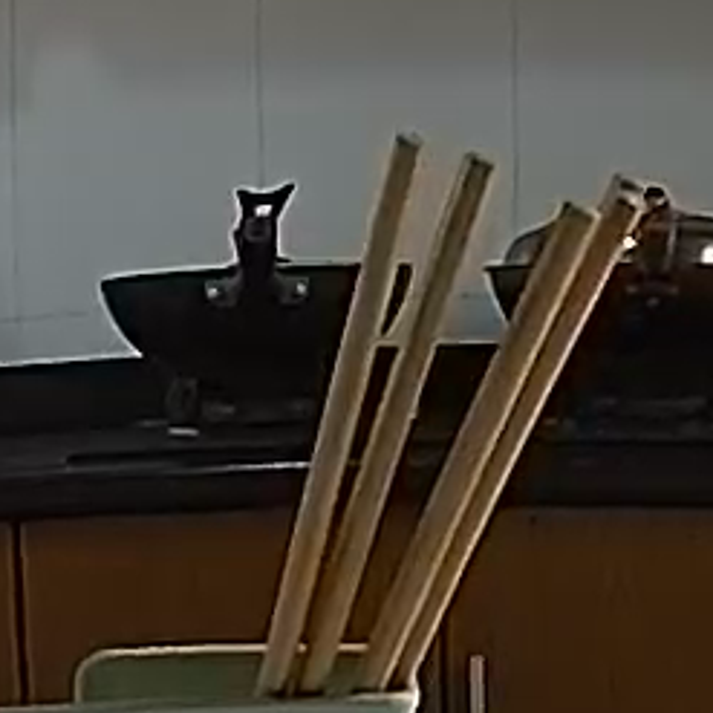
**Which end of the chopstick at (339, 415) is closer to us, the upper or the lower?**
The upper end

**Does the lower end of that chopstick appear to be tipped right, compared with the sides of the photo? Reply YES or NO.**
NO

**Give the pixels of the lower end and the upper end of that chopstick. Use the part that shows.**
(272, 697) and (412, 136)

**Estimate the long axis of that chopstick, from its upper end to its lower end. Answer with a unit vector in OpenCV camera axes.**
(-0.22, 0.90, 0.38)

